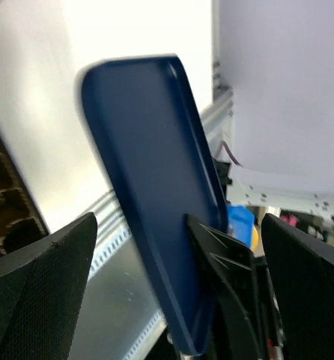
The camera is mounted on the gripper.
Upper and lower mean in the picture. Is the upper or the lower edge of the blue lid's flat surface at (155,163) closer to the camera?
The lower edge
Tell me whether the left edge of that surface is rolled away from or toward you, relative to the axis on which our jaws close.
Toward me
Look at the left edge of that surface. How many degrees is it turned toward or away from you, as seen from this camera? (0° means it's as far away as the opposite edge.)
Toward me by 66°
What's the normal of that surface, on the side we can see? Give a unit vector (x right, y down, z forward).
(0.91, -0.20, -0.37)
